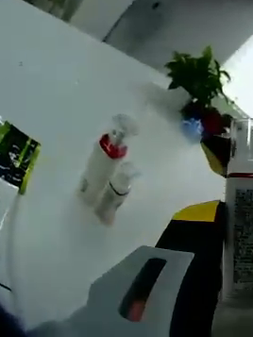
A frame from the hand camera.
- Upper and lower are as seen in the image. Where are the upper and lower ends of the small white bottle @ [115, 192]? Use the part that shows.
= [131, 163] and [100, 220]
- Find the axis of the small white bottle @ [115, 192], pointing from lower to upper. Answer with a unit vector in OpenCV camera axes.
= [0.45, -0.69, -0.57]
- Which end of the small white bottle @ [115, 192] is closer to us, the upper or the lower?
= The upper end.
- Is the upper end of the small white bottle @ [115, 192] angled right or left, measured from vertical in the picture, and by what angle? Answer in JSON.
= {"direction": "right", "degrees": 29}
